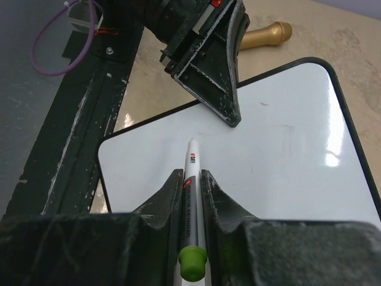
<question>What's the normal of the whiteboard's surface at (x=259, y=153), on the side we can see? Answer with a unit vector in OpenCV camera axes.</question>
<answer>x=-0.37, y=-0.02, z=-0.93</answer>
